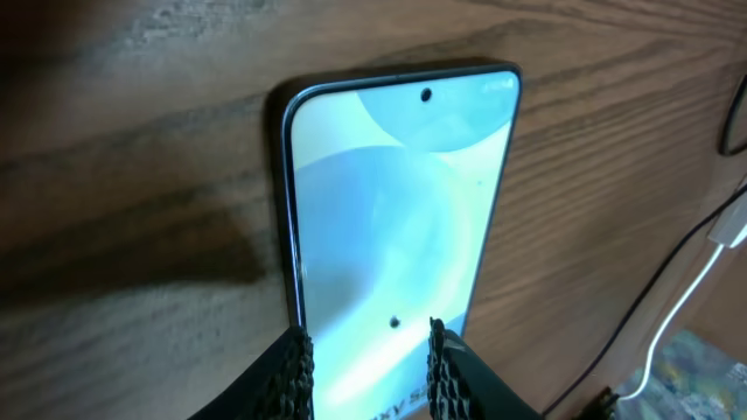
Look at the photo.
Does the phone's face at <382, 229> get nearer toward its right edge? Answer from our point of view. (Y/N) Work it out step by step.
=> Normal (right, down, forward): (0.54, 0.46, -0.71)
Result: N
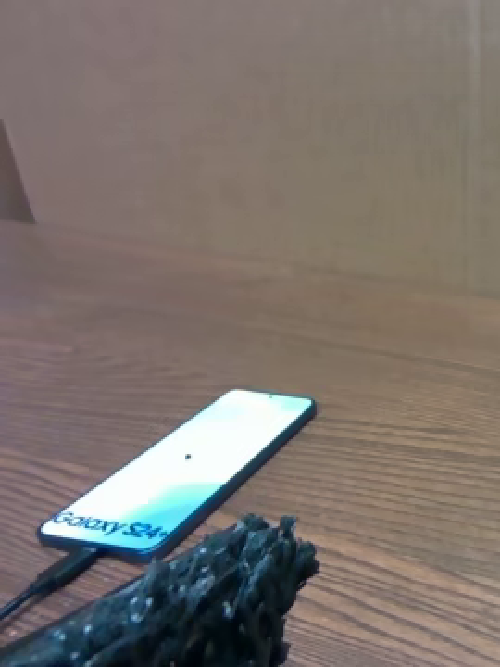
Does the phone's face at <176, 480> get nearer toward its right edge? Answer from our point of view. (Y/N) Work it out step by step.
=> Normal (right, down, forward): (-0.18, -0.90, -0.40)
Result: Y
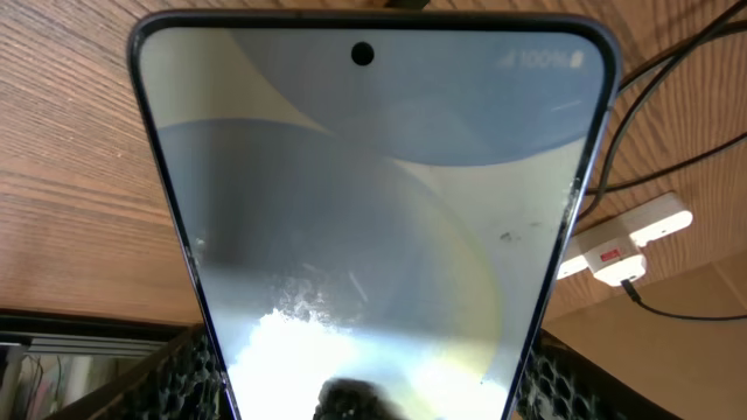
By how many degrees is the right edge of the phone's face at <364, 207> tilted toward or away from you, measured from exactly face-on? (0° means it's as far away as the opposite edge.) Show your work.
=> Normal (right, down, forward): (-0.08, 0.52, -0.85)
Result: Toward by 6 degrees.
